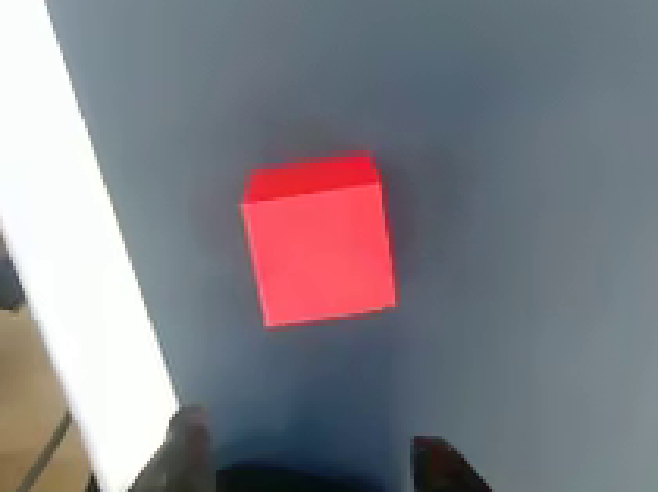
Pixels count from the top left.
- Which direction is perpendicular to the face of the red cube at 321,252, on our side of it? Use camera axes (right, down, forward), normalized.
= (0.00, 0.17, -0.99)
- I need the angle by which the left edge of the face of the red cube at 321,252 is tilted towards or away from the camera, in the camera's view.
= 0 degrees
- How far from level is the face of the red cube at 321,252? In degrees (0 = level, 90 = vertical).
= 2 degrees
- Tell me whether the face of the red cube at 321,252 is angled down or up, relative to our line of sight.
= Down
